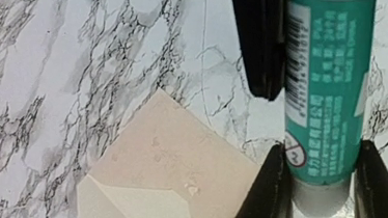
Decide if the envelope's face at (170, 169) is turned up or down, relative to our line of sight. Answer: Up
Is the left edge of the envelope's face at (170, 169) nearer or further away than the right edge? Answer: Further away
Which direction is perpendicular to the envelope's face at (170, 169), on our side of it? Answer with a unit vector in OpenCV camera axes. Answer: [-0.30, -0.30, -0.91]
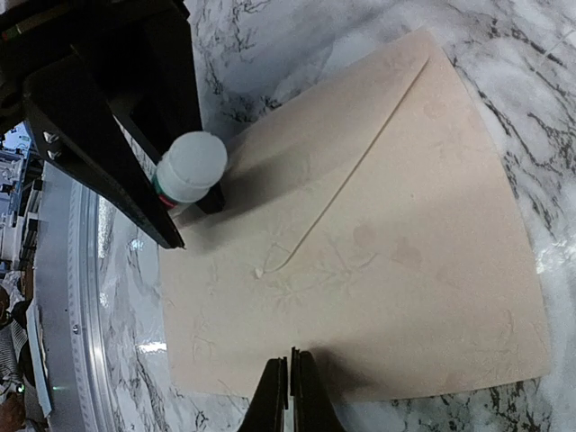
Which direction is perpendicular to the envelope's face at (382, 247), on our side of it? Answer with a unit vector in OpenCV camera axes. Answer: [-0.60, -0.16, -0.78]
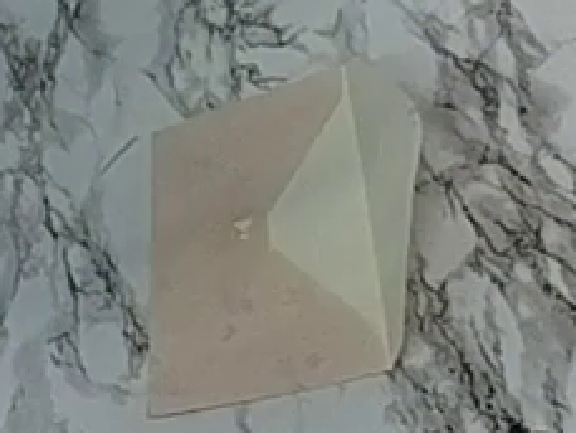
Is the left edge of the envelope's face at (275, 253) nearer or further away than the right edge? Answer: Further away
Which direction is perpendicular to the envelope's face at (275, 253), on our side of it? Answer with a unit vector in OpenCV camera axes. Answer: [-0.38, -0.44, -0.81]
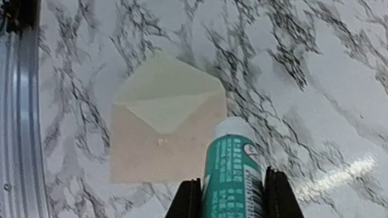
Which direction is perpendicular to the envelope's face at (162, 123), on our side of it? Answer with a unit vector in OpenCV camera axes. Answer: [-0.24, -0.30, -0.92]
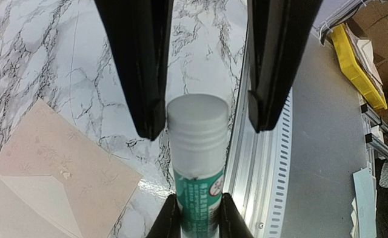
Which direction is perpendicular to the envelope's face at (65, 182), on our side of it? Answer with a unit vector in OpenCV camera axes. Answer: [0.37, -0.29, -0.88]
